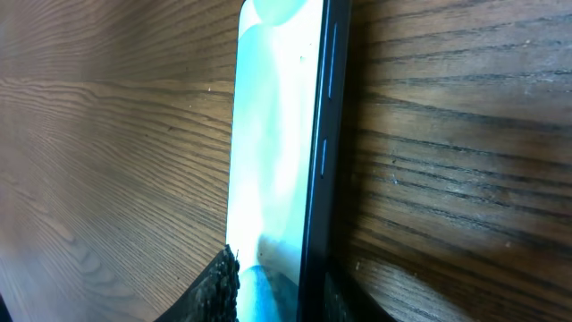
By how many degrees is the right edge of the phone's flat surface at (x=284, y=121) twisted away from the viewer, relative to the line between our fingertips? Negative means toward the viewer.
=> -41
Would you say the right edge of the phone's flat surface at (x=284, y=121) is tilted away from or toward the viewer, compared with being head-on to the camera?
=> Toward the viewer
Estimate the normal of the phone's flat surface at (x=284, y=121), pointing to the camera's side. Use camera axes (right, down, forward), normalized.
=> [-0.65, 0.00, -0.76]
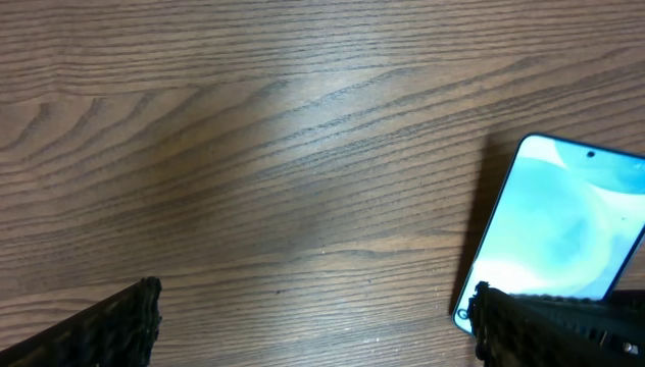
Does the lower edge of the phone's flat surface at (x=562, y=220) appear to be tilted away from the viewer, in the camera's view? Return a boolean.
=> True
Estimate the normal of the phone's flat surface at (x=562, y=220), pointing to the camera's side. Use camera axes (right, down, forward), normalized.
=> [-0.17, 0.32, -0.93]
